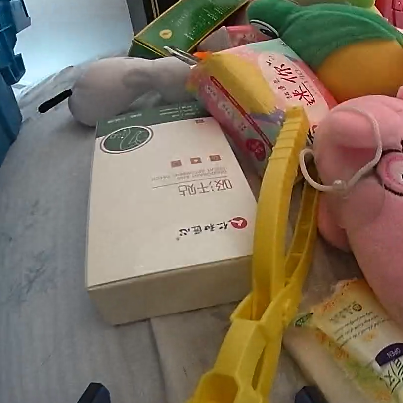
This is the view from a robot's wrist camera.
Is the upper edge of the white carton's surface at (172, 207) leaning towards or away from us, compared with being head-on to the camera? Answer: away from us
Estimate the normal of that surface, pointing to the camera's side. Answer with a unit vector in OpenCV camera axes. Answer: [-0.05, -0.71, -0.70]
